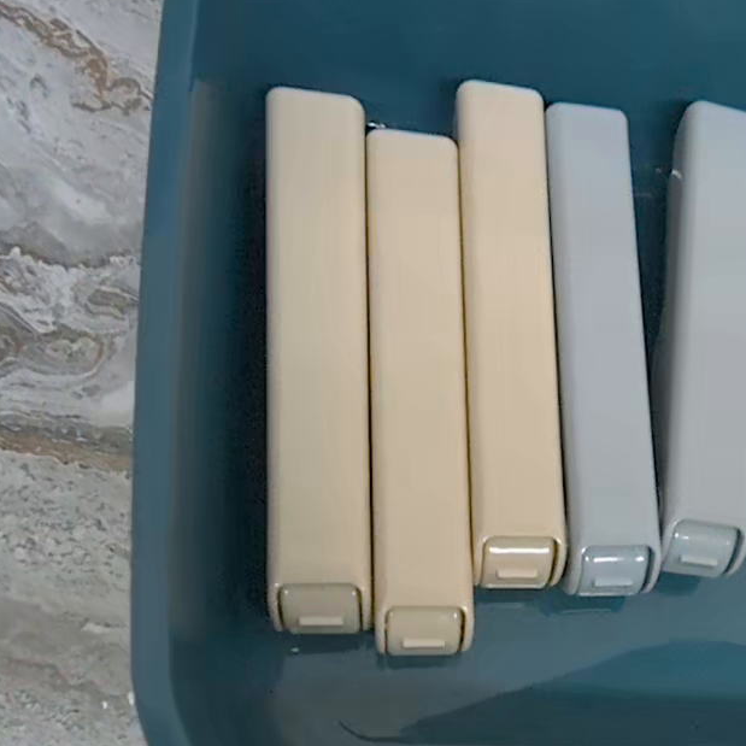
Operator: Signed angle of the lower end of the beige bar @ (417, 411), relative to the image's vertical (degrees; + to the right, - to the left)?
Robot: 1
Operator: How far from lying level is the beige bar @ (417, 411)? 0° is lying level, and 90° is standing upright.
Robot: 1 degree
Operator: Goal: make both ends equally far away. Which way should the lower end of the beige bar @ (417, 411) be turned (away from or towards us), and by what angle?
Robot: turn it 26 degrees away from us
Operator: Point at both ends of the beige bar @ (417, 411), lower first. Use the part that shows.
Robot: (421, 654) and (413, 131)
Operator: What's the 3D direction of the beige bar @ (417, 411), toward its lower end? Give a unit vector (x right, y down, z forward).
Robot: [-0.03, 0.90, -0.44]
